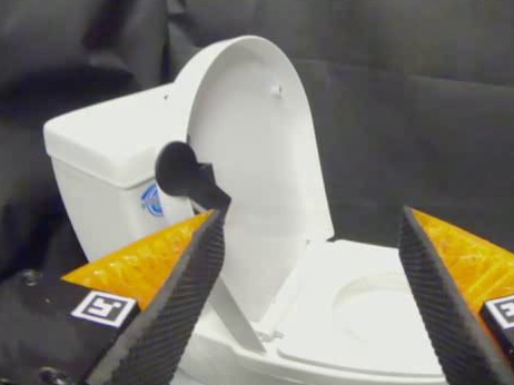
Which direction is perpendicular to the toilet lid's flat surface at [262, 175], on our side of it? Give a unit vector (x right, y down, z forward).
x=0.88, y=0.06, z=-0.46
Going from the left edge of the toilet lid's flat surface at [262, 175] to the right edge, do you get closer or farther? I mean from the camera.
farther
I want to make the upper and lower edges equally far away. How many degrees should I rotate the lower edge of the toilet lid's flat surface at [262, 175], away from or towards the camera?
turn it 5° towards the camera
